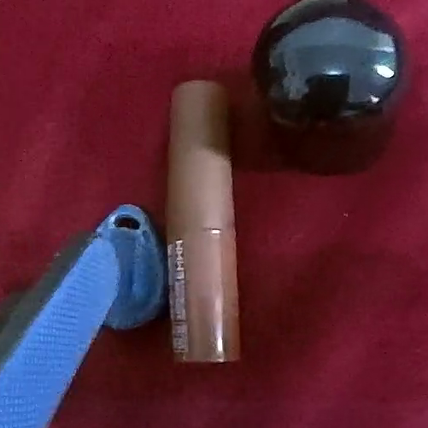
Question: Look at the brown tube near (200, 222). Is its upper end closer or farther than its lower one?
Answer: farther

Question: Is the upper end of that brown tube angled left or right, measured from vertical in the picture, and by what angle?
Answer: left by 3°

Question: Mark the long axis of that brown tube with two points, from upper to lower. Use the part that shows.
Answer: (196, 80) and (212, 363)

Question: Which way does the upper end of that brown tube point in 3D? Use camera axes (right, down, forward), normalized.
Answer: x=-0.05, y=-0.97, z=0.24

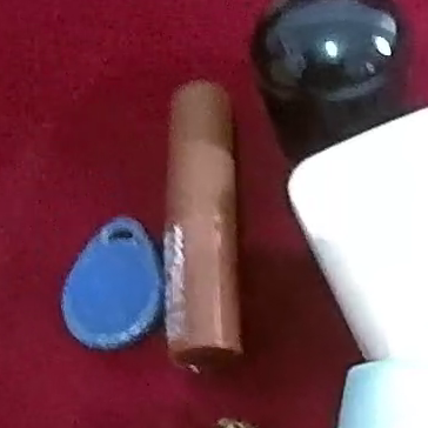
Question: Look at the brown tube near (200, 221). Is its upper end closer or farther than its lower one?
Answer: farther

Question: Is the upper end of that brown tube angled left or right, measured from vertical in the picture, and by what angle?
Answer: 0°

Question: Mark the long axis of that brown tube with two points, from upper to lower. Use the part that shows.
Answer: (202, 80) and (204, 363)

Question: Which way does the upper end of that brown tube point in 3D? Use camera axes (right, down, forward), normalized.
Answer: x=-0.02, y=-0.85, z=0.52

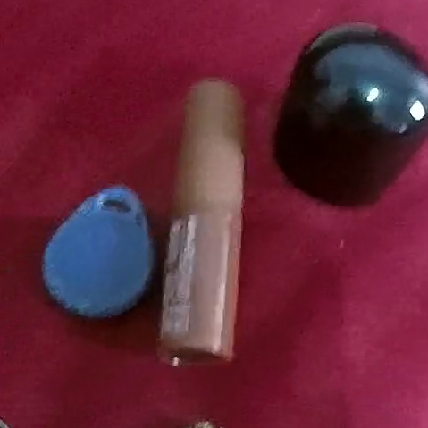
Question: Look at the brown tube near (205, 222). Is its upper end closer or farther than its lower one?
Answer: farther

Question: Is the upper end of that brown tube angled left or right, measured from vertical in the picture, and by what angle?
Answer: right by 5°

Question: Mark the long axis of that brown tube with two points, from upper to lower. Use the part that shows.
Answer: (217, 80) and (191, 365)

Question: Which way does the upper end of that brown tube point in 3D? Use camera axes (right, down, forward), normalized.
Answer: x=0.08, y=-0.86, z=0.50

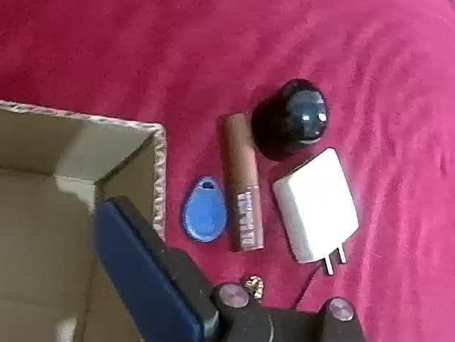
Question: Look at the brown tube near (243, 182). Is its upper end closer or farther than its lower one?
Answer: farther

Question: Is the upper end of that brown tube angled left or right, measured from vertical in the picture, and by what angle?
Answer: left by 7°

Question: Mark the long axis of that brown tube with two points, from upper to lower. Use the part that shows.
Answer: (233, 114) and (249, 250)

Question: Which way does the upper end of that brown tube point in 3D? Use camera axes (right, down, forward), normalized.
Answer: x=-0.16, y=-0.96, z=0.22

